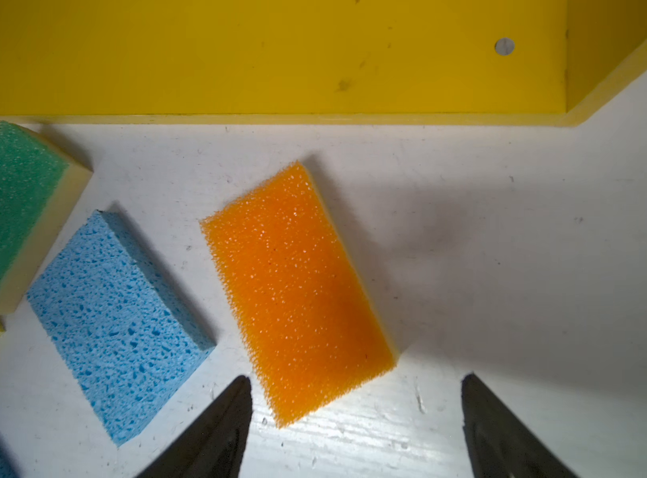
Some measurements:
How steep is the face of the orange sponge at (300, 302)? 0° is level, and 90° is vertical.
1 degree
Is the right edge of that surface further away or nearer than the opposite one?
nearer
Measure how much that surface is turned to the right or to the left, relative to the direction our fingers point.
12 degrees left
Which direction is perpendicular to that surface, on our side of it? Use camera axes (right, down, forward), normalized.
[-0.29, -0.11, -0.95]
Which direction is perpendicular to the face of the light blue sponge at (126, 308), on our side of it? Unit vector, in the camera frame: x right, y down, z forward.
[-0.30, -0.10, -0.95]
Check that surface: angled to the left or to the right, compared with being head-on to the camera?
left
